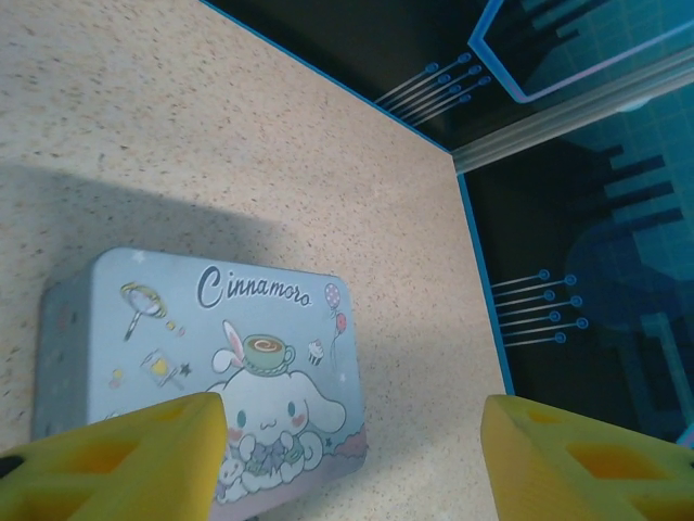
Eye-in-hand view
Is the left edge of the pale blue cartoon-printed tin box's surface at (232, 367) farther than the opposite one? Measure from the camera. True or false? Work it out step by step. Normal (right, down, forward): x=0.77, y=-0.25, z=-0.59
Result: false
